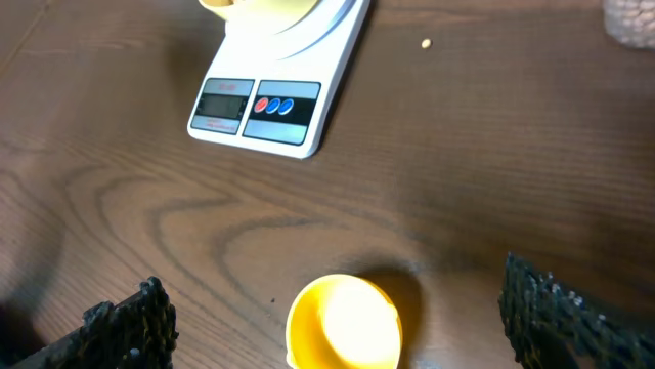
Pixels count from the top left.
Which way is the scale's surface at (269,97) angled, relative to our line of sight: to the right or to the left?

To the left.

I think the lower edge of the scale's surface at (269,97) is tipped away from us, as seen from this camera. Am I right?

No.

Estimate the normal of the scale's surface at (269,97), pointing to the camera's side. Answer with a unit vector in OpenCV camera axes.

[-0.45, -0.26, -0.86]

